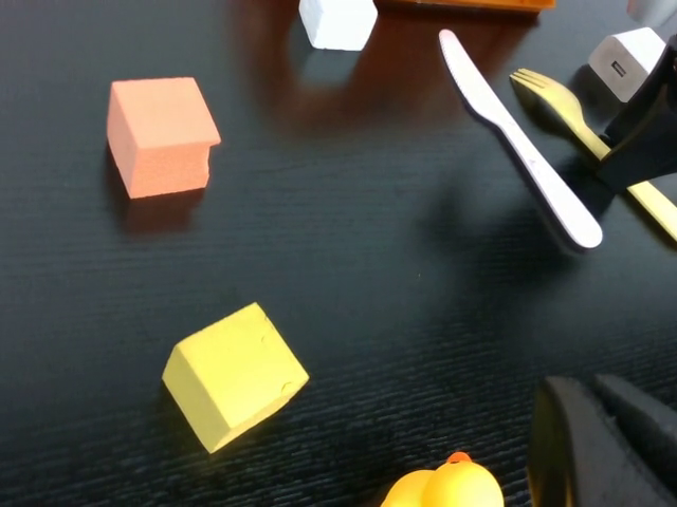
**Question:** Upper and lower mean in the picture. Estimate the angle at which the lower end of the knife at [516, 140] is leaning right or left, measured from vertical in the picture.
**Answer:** 37° right

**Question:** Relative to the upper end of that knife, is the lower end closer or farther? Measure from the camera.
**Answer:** closer

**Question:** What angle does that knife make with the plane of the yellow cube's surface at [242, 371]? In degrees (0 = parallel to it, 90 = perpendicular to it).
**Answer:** 2°

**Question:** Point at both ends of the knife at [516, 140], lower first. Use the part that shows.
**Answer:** [596, 246] and [437, 34]

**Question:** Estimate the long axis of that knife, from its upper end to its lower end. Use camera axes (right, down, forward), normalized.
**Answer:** [0.47, 0.81, -0.35]

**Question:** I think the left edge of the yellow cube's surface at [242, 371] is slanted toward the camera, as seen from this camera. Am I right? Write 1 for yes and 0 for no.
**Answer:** 1

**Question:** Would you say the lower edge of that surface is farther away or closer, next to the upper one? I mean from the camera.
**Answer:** closer

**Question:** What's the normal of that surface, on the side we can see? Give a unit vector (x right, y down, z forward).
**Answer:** [0.37, -0.51, -0.78]

